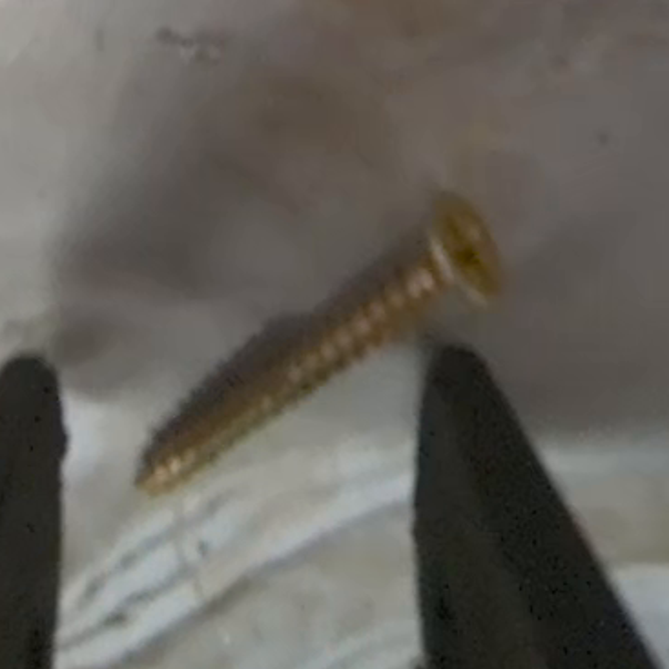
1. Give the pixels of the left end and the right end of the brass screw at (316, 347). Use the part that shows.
(132, 471) and (489, 229)
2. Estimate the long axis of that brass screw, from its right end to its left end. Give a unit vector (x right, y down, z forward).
(-0.74, 0.44, 0.51)
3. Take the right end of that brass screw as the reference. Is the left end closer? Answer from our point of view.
no
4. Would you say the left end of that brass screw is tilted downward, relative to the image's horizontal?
yes
